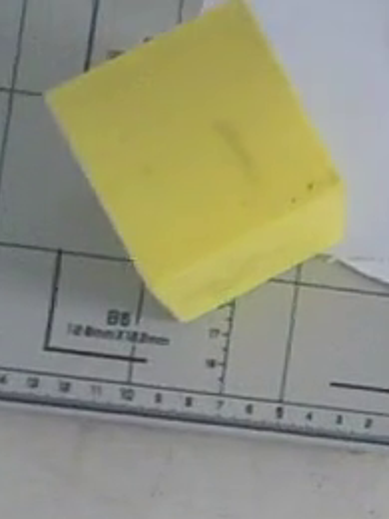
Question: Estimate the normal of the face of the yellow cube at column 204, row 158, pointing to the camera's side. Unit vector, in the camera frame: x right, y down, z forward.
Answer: (-0.16, -0.22, -0.96)

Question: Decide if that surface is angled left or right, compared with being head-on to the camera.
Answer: left

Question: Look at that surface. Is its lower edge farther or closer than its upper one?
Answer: closer

